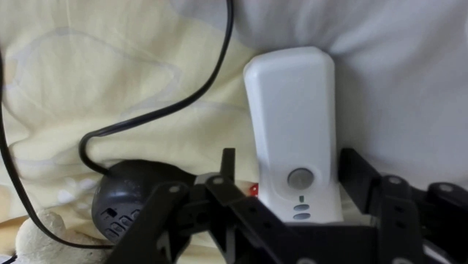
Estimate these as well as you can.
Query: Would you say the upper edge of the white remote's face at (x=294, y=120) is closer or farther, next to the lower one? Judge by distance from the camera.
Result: closer
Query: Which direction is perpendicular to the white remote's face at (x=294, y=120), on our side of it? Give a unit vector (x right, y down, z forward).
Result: [-0.08, 0.32, -0.95]
